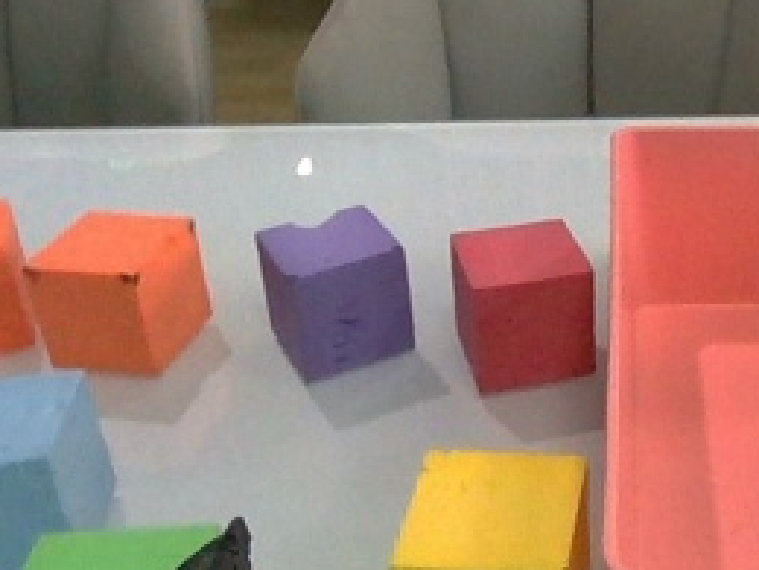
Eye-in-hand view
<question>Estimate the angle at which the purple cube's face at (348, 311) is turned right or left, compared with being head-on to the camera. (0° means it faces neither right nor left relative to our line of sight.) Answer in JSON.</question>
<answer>{"direction": "right", "degrees": 23}</answer>
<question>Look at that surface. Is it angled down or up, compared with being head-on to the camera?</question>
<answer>down</answer>
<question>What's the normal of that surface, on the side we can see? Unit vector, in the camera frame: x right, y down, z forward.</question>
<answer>(0.37, 0.45, -0.81)</answer>
